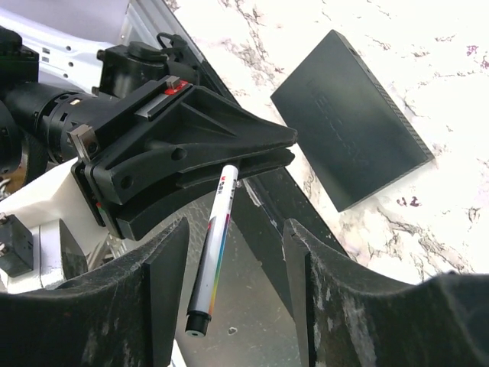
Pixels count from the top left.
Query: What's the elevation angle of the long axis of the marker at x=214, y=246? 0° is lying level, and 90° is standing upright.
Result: 41°
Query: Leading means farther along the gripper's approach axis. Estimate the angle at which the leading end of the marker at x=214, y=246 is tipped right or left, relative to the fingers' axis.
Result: 5° right
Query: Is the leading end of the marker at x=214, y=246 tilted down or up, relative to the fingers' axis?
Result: down
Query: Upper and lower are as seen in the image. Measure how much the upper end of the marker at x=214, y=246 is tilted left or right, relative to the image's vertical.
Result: 11° right
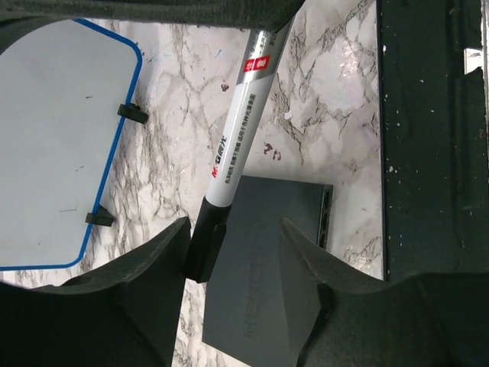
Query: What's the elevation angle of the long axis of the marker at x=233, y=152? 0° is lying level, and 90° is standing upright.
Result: 14°
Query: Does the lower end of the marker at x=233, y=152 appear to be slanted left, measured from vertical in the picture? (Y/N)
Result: Y
